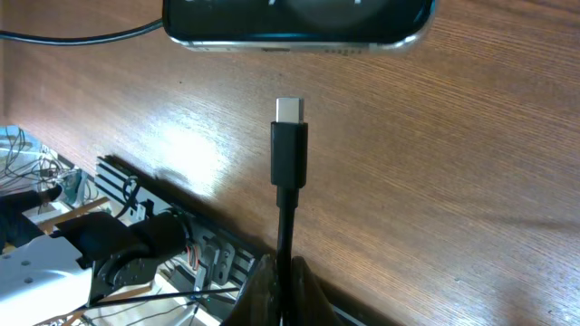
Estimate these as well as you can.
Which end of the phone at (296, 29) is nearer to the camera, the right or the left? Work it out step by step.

Ends: left (164, 31); right (430, 29)
Axis, right to left (right, down, forward): [-0.93, -0.14, 0.33]
Result: the right end

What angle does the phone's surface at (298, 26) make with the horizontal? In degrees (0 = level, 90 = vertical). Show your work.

Normal (right, down, forward): [-0.33, 0.01, -0.94]
Up: [-0.44, 0.16, -0.89]
Result: 11°

